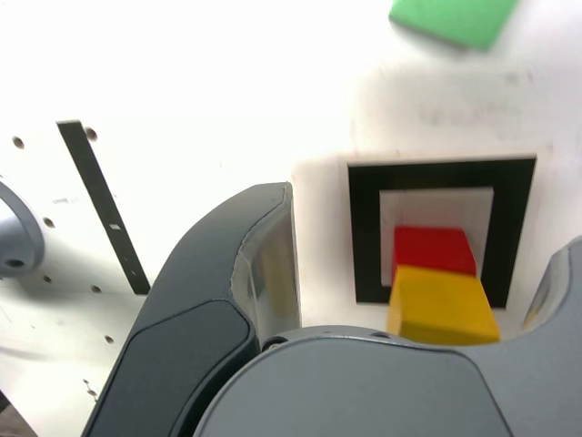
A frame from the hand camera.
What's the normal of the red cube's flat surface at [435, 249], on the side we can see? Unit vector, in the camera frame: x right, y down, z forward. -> (-0.08, -0.86, -0.51)
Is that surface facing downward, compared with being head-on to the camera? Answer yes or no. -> No
